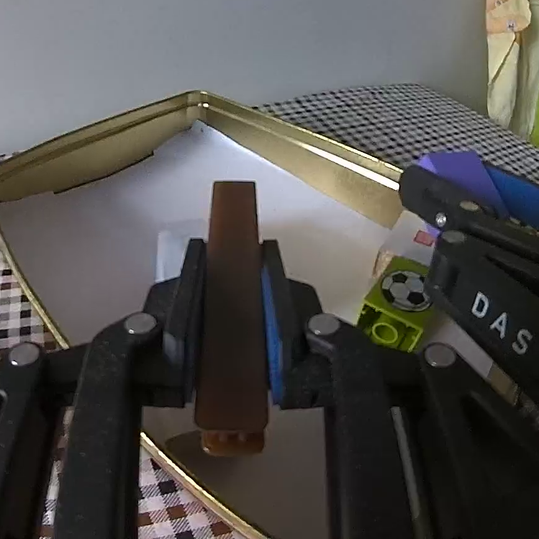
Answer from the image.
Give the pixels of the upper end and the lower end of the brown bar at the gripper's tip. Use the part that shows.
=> (235, 181) and (229, 455)
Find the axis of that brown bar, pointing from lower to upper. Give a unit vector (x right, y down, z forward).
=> x=-0.06, y=-0.77, z=0.63
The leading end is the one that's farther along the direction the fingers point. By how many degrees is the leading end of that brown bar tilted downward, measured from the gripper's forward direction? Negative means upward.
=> -18
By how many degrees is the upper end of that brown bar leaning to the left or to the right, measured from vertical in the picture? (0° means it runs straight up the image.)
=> Right by 1°.
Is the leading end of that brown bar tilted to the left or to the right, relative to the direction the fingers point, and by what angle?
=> Right by 1°.
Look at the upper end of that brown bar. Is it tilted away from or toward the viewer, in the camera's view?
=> Away.
